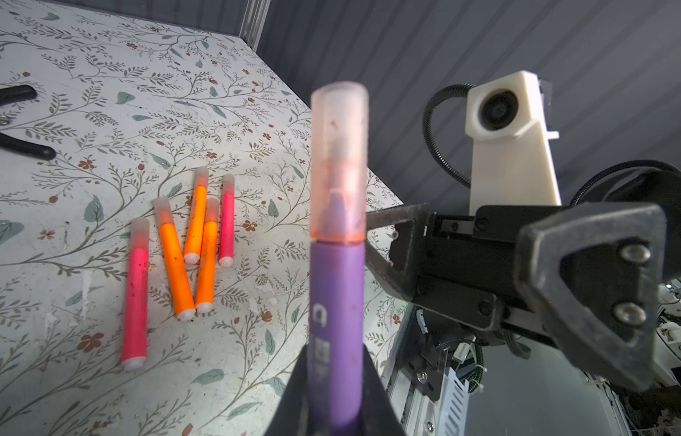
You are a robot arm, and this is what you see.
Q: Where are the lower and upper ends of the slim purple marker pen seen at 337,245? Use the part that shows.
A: 333,434 and 340,81
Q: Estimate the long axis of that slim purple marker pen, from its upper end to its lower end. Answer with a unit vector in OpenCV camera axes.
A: [-0.02, 1.00, 0.06]
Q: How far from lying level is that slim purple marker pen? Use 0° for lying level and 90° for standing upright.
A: 40 deg
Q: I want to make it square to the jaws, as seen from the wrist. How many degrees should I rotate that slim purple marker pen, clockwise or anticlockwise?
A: turn it 1 deg anticlockwise
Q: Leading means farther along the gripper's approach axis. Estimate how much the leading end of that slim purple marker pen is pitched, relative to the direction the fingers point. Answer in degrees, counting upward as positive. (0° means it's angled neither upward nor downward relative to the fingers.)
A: 67
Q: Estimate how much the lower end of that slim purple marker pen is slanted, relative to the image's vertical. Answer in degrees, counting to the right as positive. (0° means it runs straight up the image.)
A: -1
